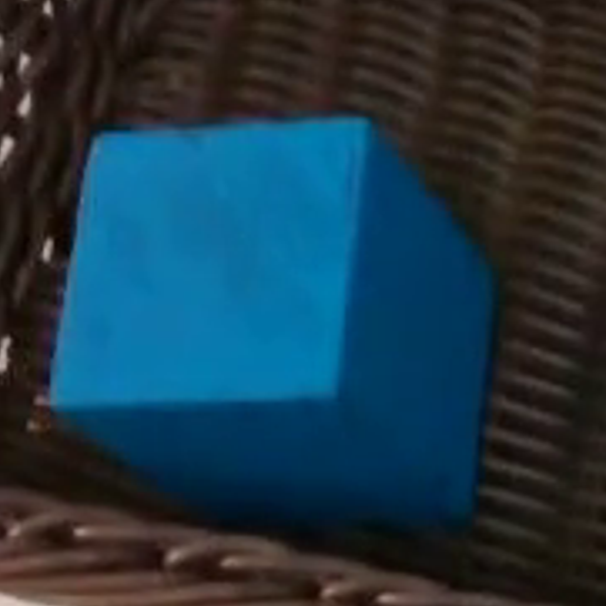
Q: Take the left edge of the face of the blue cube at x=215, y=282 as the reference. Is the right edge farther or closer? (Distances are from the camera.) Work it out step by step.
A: Normal (right, down, forward): x=-0.45, y=-0.46, z=-0.76
Result: closer
